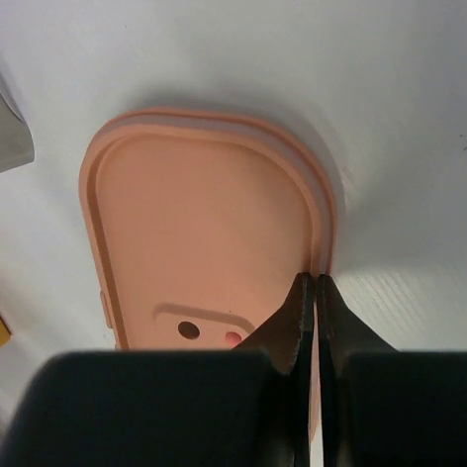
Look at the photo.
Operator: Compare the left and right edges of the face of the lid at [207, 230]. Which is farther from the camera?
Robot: left
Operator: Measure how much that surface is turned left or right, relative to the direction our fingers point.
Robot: left by 13 deg
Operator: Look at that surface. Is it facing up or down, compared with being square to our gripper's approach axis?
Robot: up
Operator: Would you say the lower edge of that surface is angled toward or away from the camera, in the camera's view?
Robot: away
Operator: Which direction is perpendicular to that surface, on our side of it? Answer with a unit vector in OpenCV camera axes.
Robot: (-0.40, 0.48, -0.78)
